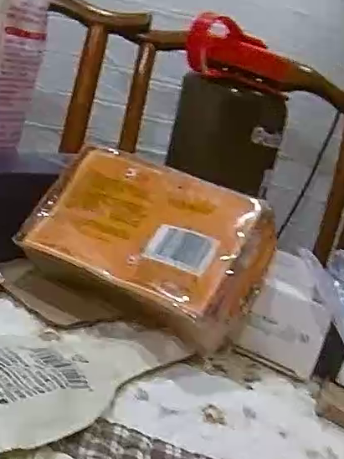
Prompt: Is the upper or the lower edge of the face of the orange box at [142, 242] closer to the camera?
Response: The lower edge

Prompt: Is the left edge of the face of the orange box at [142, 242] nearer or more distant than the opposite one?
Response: More distant

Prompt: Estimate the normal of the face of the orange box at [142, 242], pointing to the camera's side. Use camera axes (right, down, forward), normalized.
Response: [-0.15, -0.64, -0.75]

